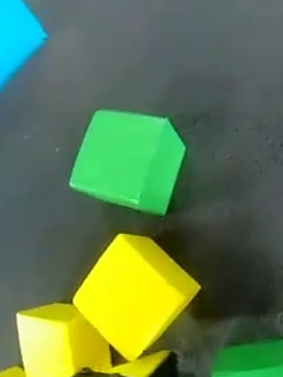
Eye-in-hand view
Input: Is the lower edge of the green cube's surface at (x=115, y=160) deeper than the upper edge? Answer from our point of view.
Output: No
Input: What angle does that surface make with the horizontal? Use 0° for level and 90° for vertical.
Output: 4°
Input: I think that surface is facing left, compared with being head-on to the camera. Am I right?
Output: Yes
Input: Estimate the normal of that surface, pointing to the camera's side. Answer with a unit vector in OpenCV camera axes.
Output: x=-0.39, y=-0.16, z=-0.91
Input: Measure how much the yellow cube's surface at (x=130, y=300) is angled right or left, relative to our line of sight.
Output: Left by 24°
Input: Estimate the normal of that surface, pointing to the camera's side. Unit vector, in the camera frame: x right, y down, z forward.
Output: x=-0.37, y=-0.19, z=-0.91
